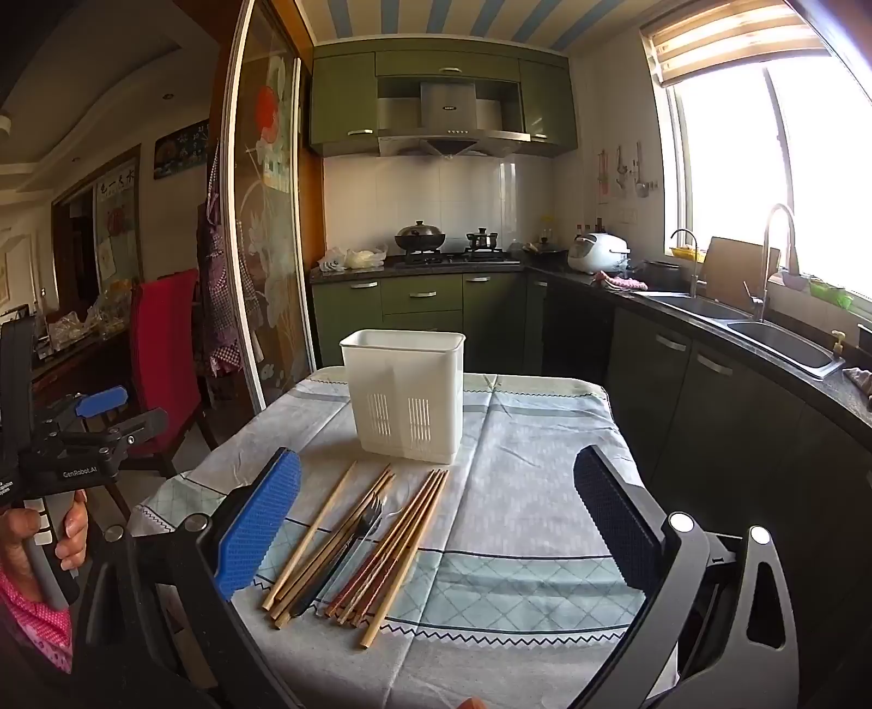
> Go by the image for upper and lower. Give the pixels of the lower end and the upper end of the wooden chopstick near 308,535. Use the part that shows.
264,609 and 355,460
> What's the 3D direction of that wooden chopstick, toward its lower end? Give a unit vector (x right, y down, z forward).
[-0.19, 0.35, -0.92]
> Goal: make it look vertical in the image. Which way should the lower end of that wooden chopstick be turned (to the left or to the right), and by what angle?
Turn it right by 32 deg.
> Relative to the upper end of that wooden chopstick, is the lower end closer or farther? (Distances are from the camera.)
Closer.
